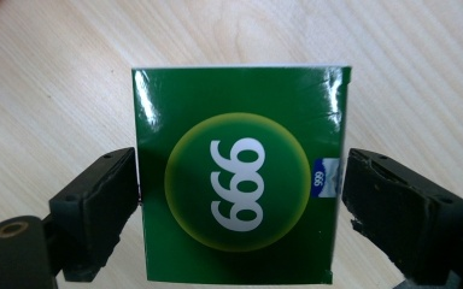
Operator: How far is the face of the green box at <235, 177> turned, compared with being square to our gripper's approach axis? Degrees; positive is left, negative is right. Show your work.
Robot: Normal (right, down, forward): [0.00, 0.21, -0.98]
Fingers: [-0.06, -0.31, 0.95]
Result: 3
